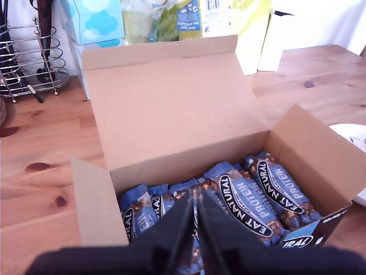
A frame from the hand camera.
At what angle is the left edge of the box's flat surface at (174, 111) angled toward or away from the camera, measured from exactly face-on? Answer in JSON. {"direction": "toward", "degrees": 12}
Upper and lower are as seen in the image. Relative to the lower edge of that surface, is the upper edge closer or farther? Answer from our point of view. farther
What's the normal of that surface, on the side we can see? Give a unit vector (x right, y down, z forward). (0.22, -0.37, -0.90)
